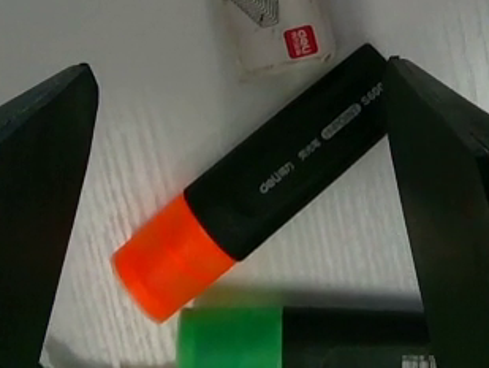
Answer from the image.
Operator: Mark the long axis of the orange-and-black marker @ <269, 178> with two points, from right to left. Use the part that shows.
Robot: <392, 67> and <135, 299>
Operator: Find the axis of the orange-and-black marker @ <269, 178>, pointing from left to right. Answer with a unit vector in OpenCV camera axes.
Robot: x=0.73, y=-0.63, z=-0.26
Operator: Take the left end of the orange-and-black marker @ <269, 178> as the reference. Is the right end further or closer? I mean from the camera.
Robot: closer
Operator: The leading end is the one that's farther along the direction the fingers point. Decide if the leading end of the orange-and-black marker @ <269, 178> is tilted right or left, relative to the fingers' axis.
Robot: right
